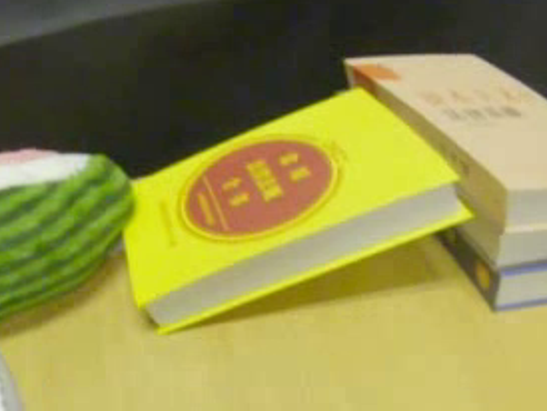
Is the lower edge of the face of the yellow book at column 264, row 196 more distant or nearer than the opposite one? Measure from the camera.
nearer
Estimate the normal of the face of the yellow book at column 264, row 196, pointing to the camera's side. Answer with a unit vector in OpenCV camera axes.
[-0.37, -0.70, -0.61]
